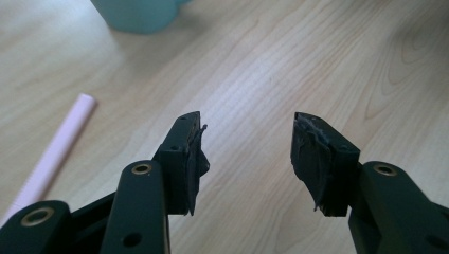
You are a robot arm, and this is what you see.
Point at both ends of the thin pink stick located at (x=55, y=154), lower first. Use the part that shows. (x=10, y=226) and (x=90, y=96)
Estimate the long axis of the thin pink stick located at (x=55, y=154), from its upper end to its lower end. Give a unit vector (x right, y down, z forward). (-0.30, 0.89, -0.35)
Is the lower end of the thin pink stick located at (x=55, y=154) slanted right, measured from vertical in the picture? no
